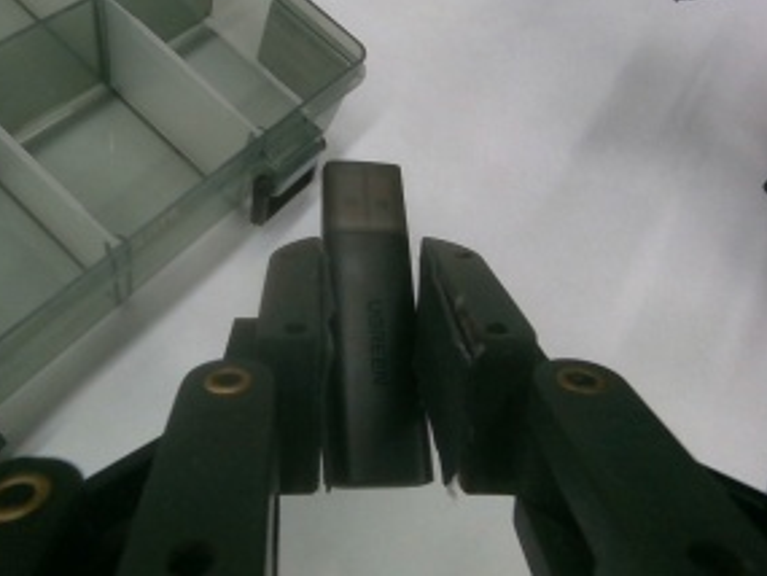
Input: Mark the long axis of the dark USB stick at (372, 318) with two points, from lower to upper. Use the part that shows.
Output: (378, 485) and (365, 160)
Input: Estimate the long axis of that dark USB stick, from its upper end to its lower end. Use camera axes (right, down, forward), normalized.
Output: (0.04, 0.89, -0.45)
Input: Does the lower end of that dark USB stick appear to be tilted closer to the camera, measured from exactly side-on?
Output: yes
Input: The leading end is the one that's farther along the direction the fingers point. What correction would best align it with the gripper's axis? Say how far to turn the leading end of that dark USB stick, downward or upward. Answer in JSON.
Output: {"turn": "down", "degrees": 42}
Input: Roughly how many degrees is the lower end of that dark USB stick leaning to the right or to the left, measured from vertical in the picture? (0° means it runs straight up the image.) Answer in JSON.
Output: {"direction": "right", "degrees": 2}
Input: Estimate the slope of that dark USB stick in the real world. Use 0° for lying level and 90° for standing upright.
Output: 7°
